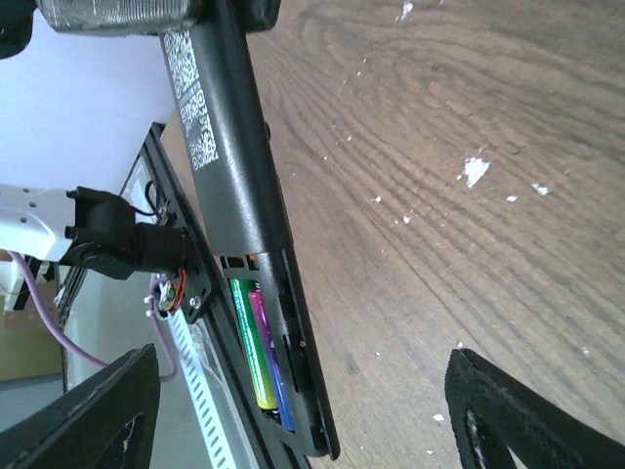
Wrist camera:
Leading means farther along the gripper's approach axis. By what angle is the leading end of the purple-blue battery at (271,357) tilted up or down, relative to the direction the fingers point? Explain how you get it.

Ends: upper (253,290); lower (290,432)
Axis, lower to upper (right, down, forward): x=-0.24, y=-0.97, z=-0.05
Fingers: x=0.01, y=-0.42, z=0.91
Result: 68 degrees up

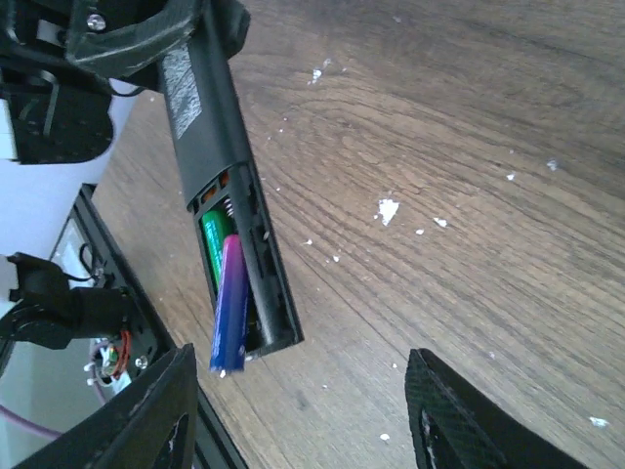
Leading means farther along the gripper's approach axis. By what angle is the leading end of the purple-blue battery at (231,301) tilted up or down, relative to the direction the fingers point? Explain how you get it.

Ends: upper (236,234); lower (226,372)
Axis, lower to upper (right, down, forward): x=-0.01, y=-0.93, z=0.37
Fingers: x=0.01, y=-0.42, z=0.91
Result: 43 degrees up

